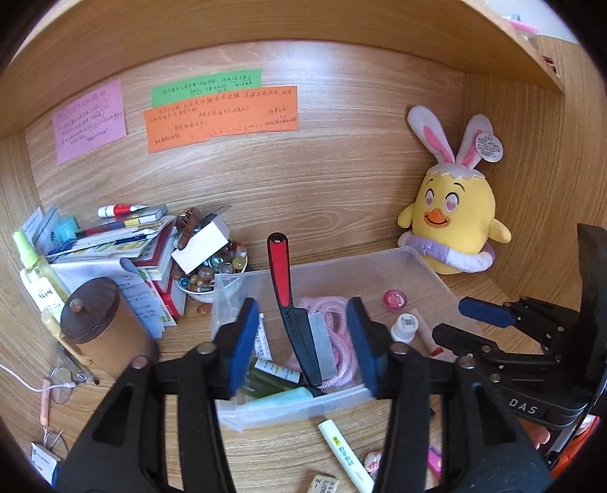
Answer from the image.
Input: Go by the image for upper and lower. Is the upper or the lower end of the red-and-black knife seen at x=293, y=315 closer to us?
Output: lower
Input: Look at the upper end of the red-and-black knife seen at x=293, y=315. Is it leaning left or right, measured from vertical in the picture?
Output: left
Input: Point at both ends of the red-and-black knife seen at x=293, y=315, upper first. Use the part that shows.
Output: x=269, y=234 and x=318, y=395
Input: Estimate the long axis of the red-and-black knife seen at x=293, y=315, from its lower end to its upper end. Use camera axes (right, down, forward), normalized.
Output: [-0.30, -0.85, 0.44]
